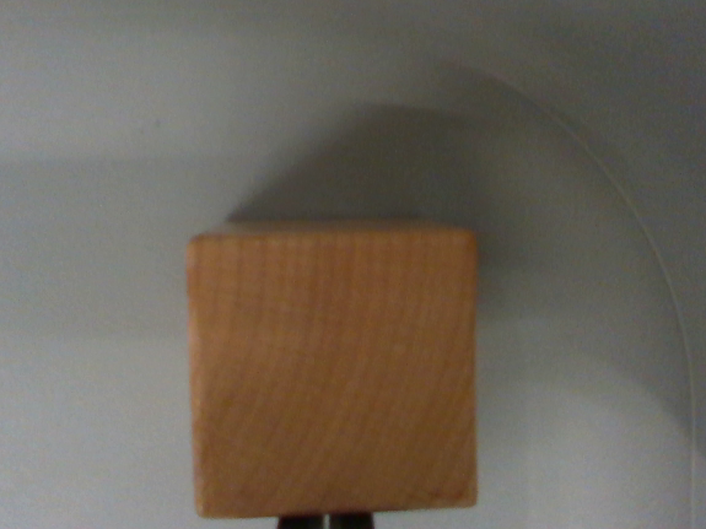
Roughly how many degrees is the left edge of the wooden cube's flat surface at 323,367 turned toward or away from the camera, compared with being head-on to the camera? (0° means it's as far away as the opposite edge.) 1° toward
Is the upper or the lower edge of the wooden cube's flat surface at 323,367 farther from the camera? Lower
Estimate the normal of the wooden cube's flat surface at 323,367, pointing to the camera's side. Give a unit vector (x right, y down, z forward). (0.05, 0.11, -0.99)
